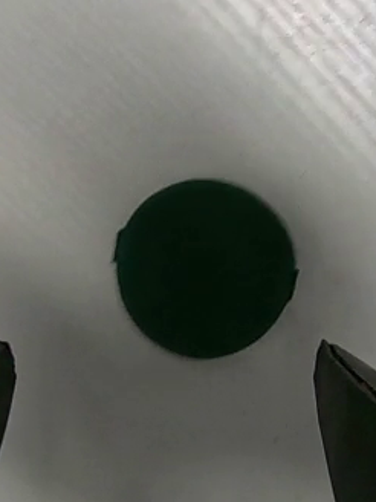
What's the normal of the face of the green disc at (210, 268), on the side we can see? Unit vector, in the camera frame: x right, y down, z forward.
[-0.08, 0.23, -0.97]

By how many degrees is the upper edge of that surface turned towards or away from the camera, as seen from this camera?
15° towards the camera

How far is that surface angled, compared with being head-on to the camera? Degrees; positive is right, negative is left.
-2

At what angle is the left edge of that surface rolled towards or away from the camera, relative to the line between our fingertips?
4° away from the camera

